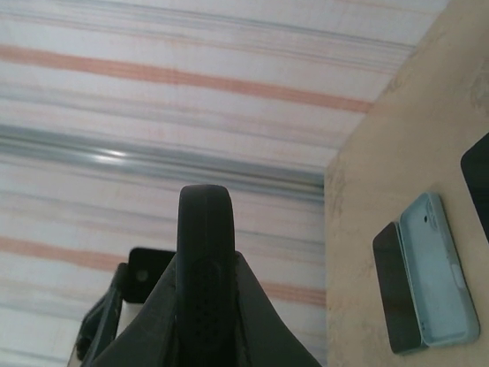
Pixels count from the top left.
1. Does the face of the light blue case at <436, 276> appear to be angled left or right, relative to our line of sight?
left
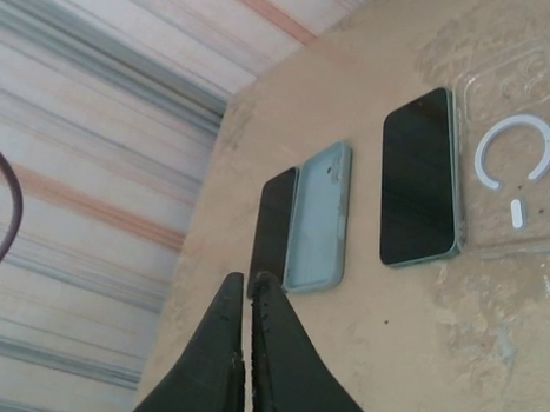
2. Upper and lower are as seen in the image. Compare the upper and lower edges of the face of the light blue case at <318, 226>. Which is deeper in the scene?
upper
